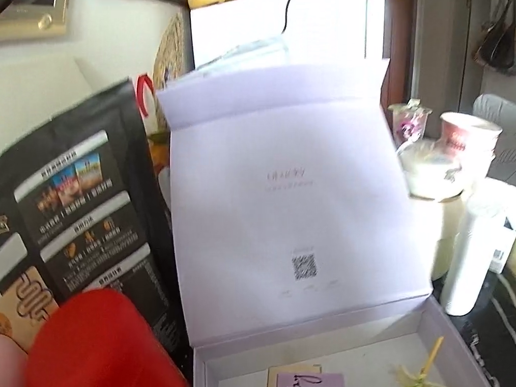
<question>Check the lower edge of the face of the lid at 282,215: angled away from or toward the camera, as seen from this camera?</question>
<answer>Toward the camera</answer>
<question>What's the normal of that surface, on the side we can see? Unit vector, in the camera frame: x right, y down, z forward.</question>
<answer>[-0.09, -0.41, -0.91]</answer>
